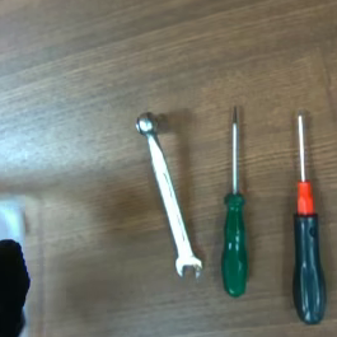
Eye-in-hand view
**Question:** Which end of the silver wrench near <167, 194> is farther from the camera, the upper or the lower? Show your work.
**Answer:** Ends: upper <144, 113>; lower <192, 279>
Axis, lower to upper (right, down, forward): x=-0.28, y=-0.94, z=-0.21
Result: lower

